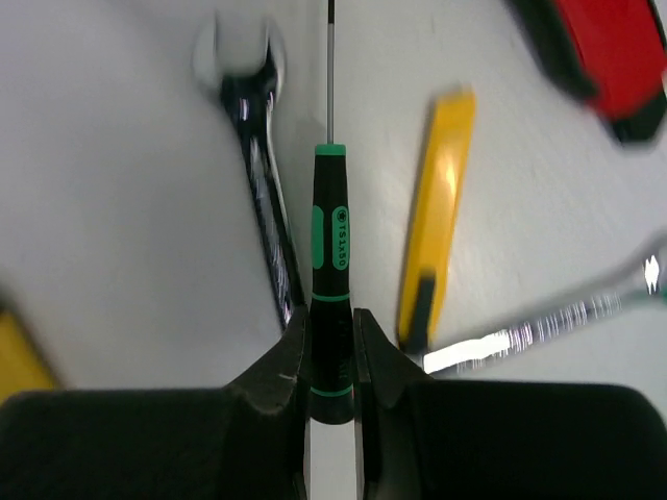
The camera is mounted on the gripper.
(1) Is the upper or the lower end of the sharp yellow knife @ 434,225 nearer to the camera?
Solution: upper
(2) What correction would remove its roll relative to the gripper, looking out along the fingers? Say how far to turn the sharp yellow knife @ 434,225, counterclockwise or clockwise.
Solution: turn it 8° counterclockwise
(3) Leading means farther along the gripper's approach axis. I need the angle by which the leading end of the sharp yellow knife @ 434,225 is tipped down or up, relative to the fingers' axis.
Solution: 58° up
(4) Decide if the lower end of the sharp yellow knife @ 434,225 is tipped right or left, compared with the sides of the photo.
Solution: left
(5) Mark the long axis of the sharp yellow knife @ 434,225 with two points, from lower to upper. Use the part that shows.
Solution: 411,353 and 457,90
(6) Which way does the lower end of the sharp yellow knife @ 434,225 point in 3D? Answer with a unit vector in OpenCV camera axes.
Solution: [-0.10, 0.96, 0.28]
